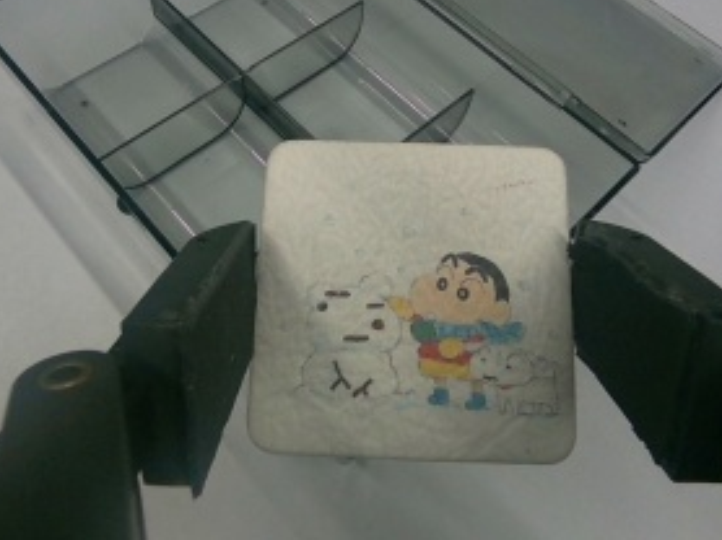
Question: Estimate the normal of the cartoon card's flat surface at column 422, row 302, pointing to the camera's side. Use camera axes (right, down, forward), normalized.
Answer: [-0.06, -0.18, -0.98]

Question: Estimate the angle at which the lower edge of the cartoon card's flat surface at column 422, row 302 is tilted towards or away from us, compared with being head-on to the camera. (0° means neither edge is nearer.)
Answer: 7° towards us

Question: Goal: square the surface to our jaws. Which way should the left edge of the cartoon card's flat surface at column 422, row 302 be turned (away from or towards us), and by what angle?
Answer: turn it 3° towards us

